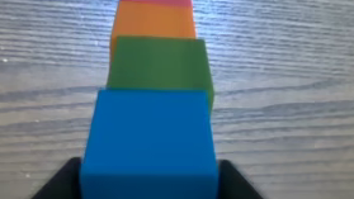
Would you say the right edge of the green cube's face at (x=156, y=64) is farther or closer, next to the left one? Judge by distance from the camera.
Farther.
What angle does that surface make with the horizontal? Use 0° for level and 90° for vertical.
79°.
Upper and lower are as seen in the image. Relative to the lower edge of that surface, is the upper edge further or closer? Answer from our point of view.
Further.
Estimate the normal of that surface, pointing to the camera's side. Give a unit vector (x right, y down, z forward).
(0.14, -0.68, -0.72)
